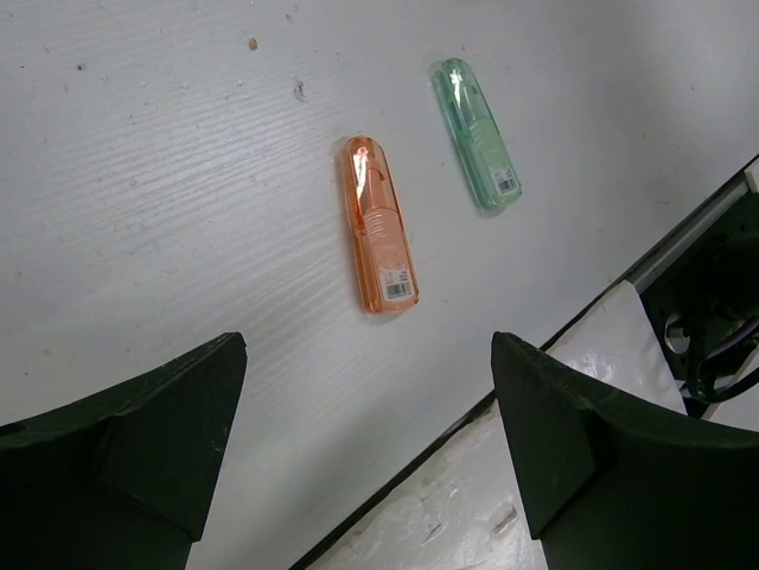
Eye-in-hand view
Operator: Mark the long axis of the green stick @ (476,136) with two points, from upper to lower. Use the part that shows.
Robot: (443,60) and (506,207)
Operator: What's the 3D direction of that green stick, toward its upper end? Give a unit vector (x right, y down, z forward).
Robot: (-0.40, -0.92, -0.02)
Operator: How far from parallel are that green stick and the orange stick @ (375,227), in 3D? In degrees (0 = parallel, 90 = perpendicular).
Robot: 12 degrees.
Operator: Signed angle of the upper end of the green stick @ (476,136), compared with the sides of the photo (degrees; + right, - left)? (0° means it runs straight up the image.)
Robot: -23
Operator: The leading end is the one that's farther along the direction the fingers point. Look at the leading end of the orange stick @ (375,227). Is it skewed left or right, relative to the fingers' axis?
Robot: Left.
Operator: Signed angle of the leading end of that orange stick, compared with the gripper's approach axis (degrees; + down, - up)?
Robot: -36
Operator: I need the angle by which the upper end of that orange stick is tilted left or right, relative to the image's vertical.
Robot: 12 degrees left.
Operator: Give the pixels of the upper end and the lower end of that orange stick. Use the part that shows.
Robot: (356,136) and (394,313)
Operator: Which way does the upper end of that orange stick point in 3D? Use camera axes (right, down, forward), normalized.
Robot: (-0.21, -0.98, 0.07)
